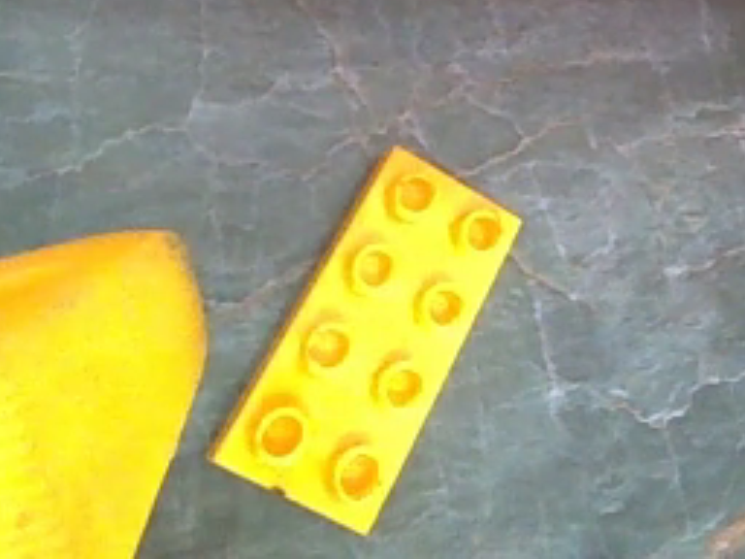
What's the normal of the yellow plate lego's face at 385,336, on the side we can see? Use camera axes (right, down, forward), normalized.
x=0.22, y=-0.07, z=-0.97
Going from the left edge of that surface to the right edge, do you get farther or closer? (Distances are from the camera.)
Farther.
